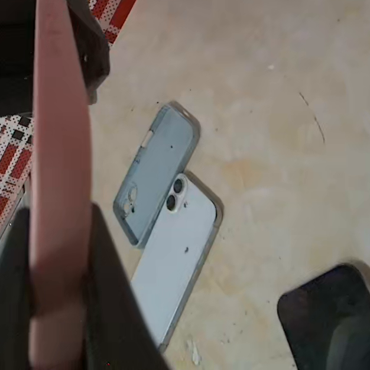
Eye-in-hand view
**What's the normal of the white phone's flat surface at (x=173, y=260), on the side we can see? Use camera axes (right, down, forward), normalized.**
x=-0.73, y=-0.20, z=-0.65

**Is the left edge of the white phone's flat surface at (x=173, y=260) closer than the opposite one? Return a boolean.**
false

